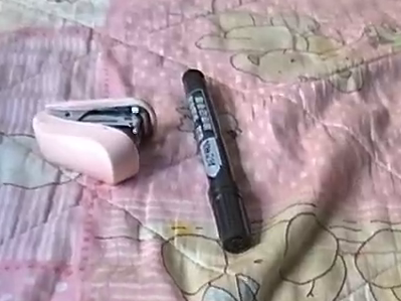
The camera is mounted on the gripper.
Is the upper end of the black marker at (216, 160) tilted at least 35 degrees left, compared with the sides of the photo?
nope
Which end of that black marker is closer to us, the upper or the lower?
lower
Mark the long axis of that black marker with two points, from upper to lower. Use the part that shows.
(188, 69) and (239, 252)
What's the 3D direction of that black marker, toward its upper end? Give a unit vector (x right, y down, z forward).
(-0.15, -0.63, 0.76)
